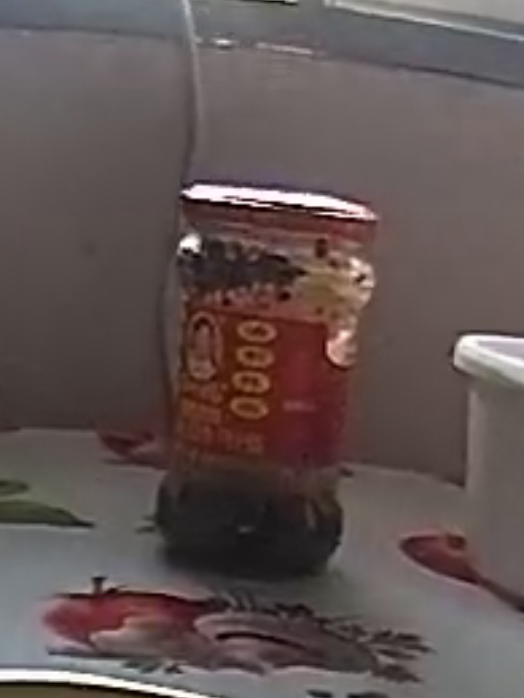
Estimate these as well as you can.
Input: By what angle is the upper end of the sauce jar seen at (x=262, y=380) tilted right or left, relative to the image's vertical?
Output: Right by 6 degrees
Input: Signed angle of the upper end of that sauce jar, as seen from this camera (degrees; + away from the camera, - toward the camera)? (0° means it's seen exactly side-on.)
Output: -9
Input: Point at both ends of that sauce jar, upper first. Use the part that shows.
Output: (x=280, y=188) and (x=241, y=574)
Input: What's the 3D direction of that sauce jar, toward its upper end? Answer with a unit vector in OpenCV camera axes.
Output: [0.11, -0.98, -0.14]
